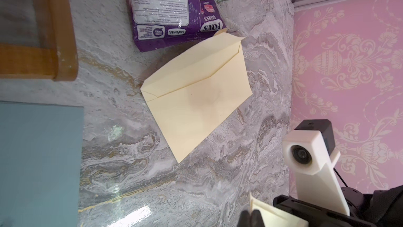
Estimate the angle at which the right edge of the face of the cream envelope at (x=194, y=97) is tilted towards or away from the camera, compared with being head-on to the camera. 40° away
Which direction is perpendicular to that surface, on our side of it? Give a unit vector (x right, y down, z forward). x=0.67, y=0.07, z=-0.74
